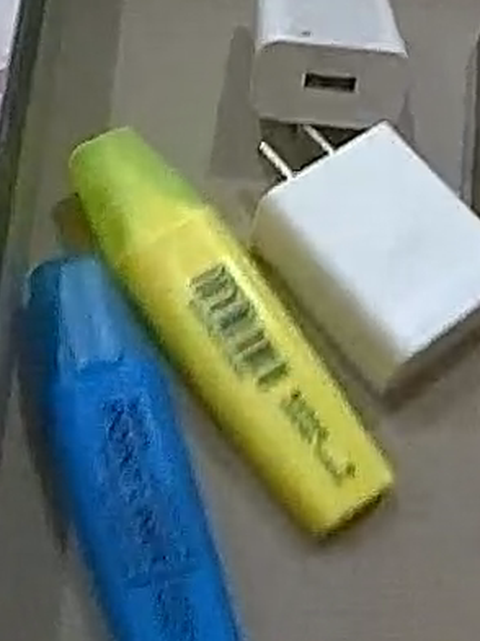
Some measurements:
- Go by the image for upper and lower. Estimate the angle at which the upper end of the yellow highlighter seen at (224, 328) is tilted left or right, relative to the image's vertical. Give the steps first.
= Ends: upper (94, 135); lower (355, 518)
Result: left by 34°
